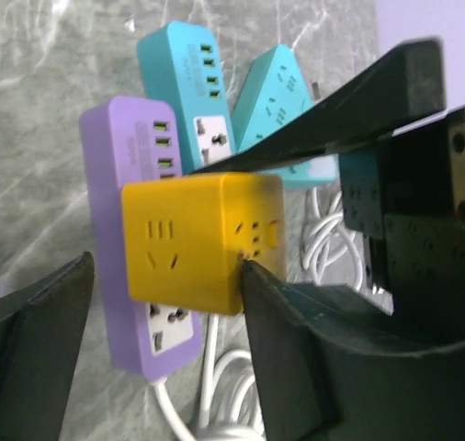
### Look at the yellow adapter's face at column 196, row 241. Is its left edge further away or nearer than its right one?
further away

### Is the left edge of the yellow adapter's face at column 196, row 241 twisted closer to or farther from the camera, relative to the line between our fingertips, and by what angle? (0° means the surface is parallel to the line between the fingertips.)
38° farther from the camera

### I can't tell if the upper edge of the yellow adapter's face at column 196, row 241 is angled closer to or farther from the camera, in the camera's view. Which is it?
closer to the camera

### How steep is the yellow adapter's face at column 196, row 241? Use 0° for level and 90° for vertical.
84°

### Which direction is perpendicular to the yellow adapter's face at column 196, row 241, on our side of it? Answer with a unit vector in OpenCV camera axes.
x=-0.50, y=0.09, z=-0.86

